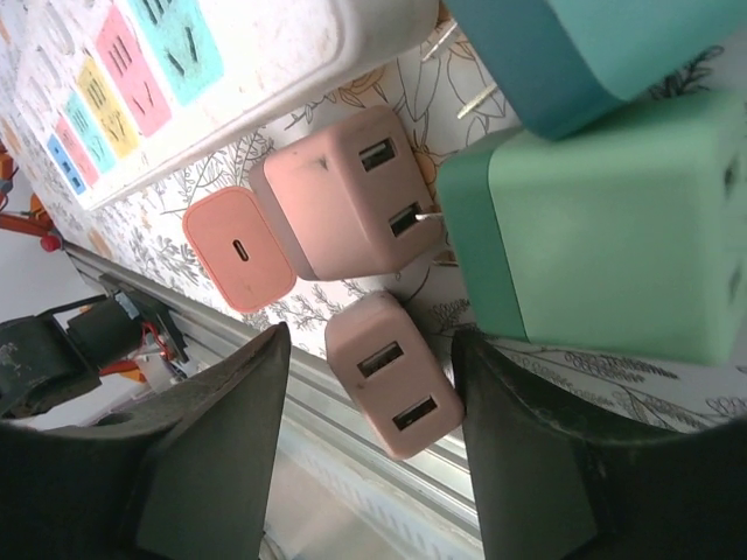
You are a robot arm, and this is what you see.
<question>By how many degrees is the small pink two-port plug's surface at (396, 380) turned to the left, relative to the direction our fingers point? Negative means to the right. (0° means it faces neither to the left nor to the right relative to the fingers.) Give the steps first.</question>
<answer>Normal (right, down, forward): x=-0.06, y=0.20, z=-0.98
Fingers: x=0.01, y=-0.77, z=0.64
Result: 4</answer>
